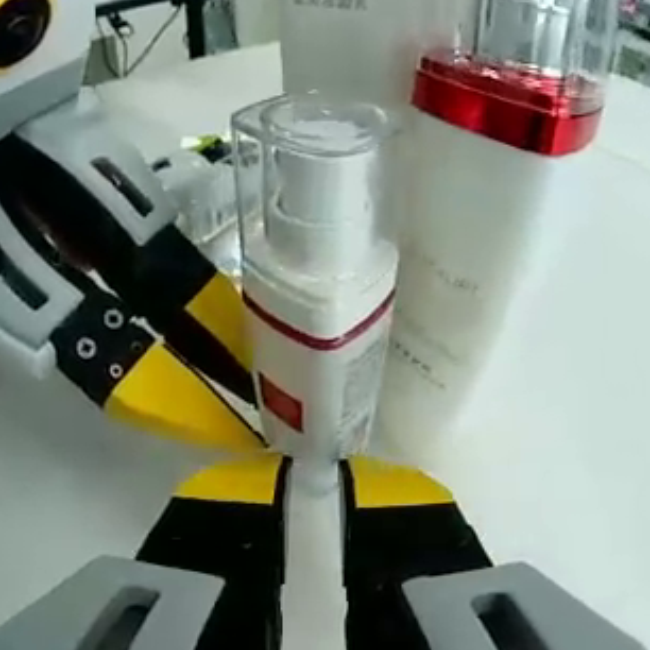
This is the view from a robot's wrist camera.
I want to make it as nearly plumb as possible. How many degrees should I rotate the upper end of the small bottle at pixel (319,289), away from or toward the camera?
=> Turn it toward the camera by 6 degrees
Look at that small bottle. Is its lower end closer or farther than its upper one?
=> Farther
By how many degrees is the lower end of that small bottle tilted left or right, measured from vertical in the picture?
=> 0 degrees
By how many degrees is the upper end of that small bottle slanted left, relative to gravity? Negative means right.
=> 2
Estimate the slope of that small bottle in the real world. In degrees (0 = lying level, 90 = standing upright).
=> 83 degrees
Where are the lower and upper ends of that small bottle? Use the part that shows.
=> (319,483) and (319,94)
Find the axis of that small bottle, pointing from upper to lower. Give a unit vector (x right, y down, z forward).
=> x=-0.01, y=0.76, z=0.65
